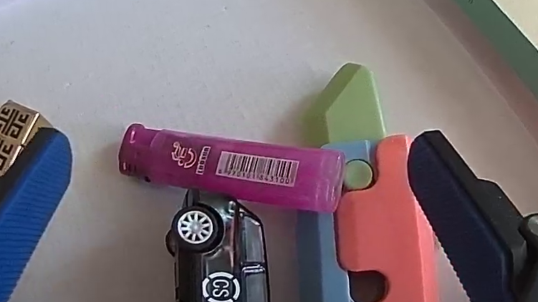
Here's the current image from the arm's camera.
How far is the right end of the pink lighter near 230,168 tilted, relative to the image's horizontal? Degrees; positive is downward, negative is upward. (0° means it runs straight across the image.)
10
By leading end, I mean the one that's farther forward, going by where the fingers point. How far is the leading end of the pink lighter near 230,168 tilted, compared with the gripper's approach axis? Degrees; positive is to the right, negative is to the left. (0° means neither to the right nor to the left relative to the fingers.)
-63
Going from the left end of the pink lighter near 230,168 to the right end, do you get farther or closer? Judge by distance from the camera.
Closer
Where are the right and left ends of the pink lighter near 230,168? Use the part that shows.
342,184 and 120,145
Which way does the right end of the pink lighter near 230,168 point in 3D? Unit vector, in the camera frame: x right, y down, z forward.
x=0.92, y=0.13, z=-0.38
